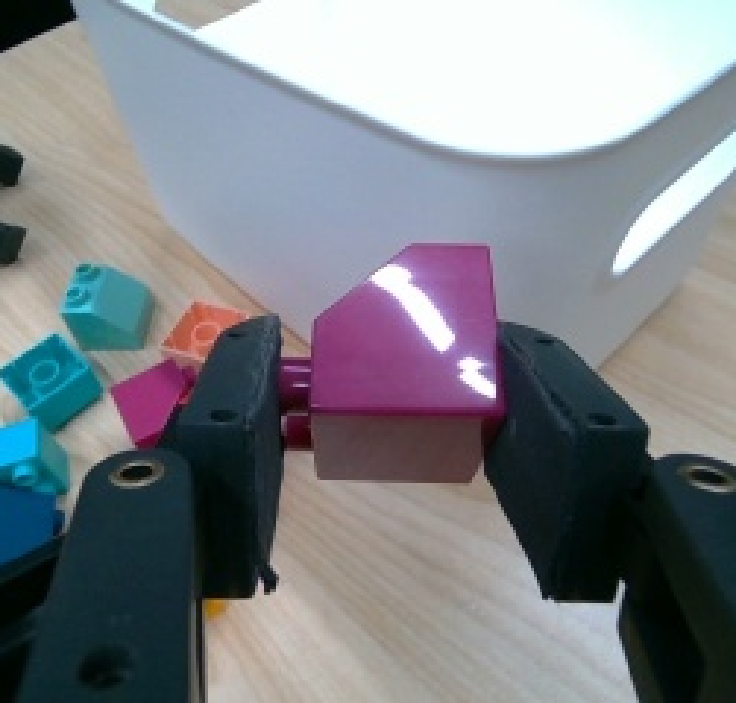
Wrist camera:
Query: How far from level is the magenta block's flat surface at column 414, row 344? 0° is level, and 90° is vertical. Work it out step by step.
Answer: Normal (right, down, forward): [-0.01, -0.53, -0.85]
Up: [-0.06, -0.63, -0.78]
Result: 7 degrees
